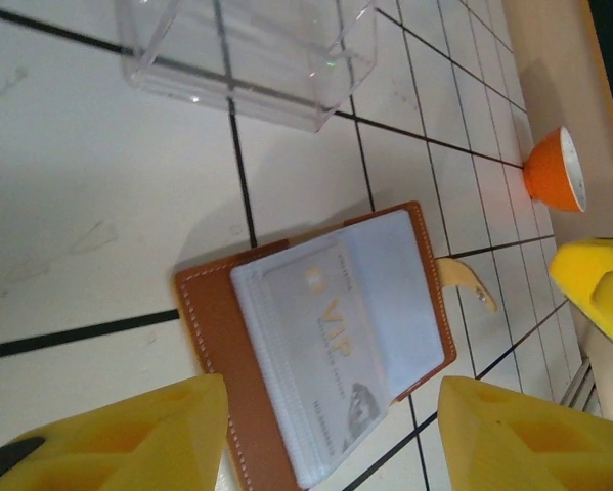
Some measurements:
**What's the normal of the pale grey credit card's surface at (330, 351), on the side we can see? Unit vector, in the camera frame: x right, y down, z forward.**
x=0.68, y=-0.18, z=-0.71

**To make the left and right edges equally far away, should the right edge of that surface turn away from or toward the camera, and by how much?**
turn it 46 degrees toward the camera

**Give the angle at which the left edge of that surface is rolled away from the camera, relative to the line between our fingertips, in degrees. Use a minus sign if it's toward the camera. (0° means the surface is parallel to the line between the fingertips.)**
-46

